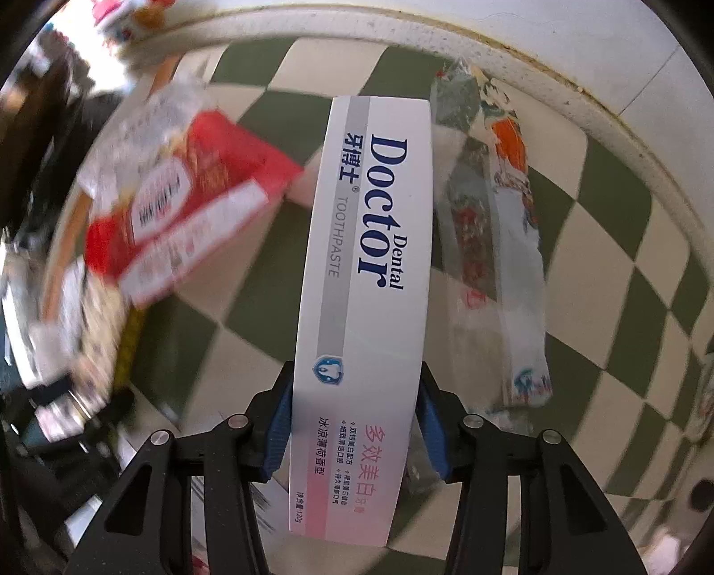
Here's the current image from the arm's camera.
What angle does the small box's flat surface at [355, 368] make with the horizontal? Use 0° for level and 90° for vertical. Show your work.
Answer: Normal (right, down, forward): x=-0.02, y=-0.13, z=-0.99
Up: x=-0.05, y=-0.14, z=-0.99
Result: 2°
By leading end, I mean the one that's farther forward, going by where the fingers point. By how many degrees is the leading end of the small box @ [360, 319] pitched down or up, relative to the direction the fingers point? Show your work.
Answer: Ends: upper [378, 94]; lower [340, 543]
Axis, lower to upper (right, down, forward): x=0.08, y=-0.99, z=0.11
Fingers: x=-0.01, y=-0.21, z=0.98
Result: Up by 72°
